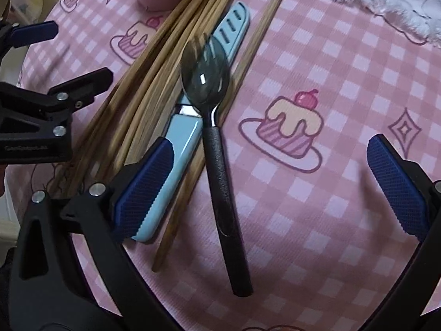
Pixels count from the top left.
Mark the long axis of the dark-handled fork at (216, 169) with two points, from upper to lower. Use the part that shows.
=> (201, 37) and (246, 296)
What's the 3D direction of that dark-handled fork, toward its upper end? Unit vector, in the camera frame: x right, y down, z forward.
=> [-0.15, -0.98, 0.12]
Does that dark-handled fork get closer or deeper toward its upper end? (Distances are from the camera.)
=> Deeper.
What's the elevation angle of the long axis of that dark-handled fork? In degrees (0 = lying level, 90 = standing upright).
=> 1°.
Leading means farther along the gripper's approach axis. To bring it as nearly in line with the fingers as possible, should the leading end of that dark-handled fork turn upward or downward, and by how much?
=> Turn it down by 48°.
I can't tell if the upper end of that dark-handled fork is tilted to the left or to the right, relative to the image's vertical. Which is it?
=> Left.
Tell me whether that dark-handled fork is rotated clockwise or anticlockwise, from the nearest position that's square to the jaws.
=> Anticlockwise.
